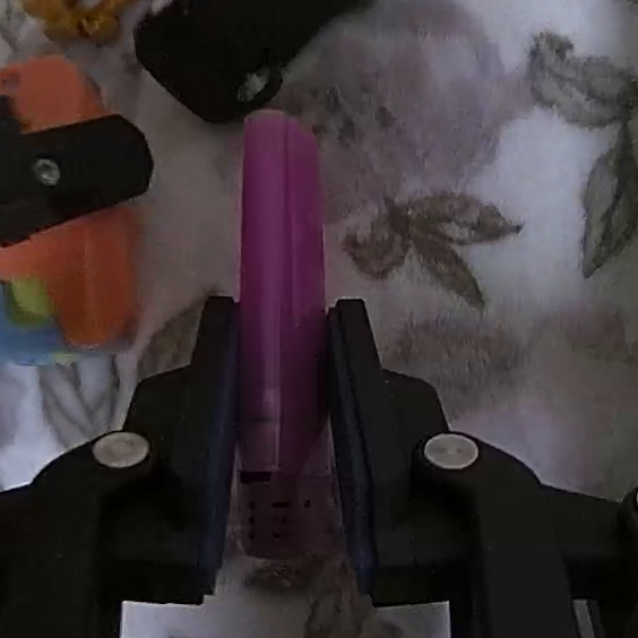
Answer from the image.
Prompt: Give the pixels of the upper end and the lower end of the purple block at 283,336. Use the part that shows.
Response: 279,111 and 287,560

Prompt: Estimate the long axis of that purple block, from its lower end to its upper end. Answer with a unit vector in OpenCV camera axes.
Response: [-0.03, -0.98, 0.22]

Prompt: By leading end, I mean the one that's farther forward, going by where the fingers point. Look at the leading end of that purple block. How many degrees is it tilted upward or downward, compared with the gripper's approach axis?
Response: Upward by 47 degrees.

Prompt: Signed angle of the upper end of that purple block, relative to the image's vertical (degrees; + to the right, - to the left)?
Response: -1

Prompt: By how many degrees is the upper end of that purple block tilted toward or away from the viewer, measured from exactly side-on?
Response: Away from the viewer by 12 degrees.

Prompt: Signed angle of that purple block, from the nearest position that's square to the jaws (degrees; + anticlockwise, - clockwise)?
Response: 1

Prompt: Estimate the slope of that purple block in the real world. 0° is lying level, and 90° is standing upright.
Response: 2 degrees.

